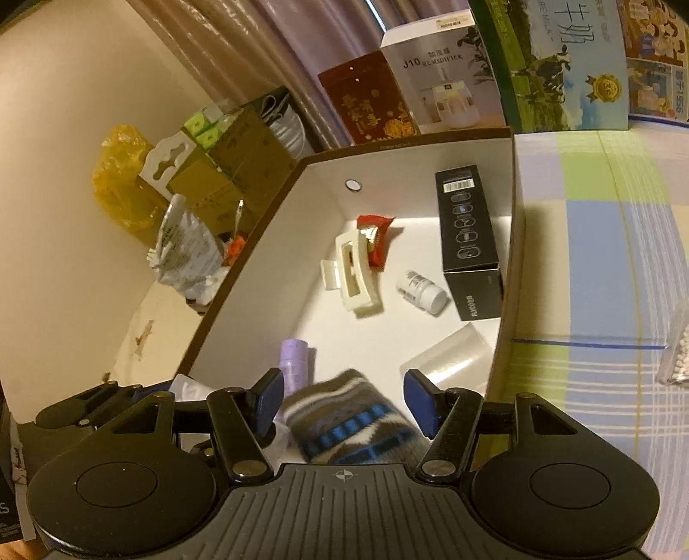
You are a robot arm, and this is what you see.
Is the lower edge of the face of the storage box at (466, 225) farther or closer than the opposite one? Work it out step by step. Normal (right, down, forward): (-0.46, -0.55, -0.69)
Result: closer
